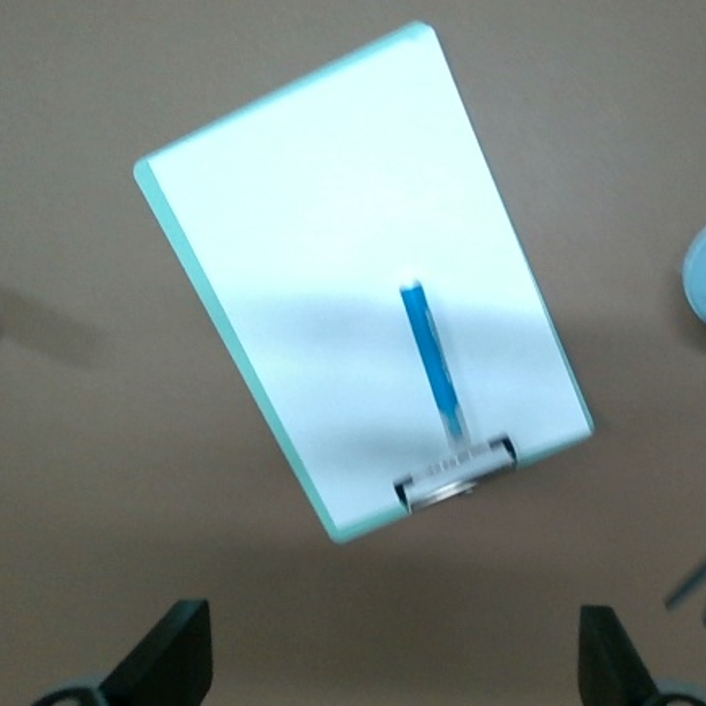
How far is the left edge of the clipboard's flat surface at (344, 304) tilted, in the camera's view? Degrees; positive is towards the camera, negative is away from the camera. -8
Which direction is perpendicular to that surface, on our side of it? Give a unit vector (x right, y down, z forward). [-0.12, 0.18, -0.98]
